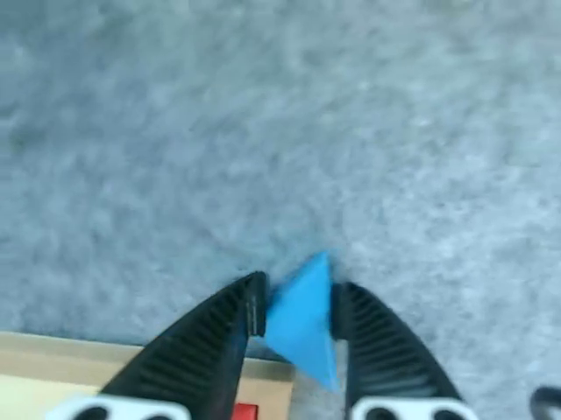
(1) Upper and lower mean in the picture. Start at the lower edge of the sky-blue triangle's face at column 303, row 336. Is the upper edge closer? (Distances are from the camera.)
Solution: yes
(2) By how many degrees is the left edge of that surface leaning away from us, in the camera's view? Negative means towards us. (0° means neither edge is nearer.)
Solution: 1
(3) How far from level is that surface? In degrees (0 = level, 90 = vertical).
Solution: 1°
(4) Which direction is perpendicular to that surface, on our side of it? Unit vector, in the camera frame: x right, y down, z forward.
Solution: [-0.06, 0.31, -0.95]
